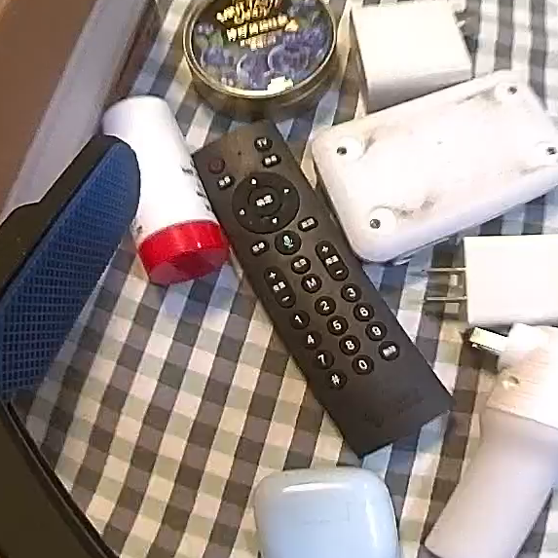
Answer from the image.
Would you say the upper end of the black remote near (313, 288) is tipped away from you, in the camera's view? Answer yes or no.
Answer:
Yes.
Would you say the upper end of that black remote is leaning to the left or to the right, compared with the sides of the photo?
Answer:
Left.
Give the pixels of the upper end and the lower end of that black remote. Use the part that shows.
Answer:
(230, 132) and (408, 436)
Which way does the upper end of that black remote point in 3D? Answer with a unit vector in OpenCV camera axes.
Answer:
x=-0.43, y=-0.85, z=0.29
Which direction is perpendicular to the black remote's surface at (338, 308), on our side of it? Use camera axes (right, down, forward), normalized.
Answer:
x=-0.15, y=-0.25, z=-0.96
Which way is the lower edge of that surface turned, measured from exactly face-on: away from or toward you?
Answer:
Toward.
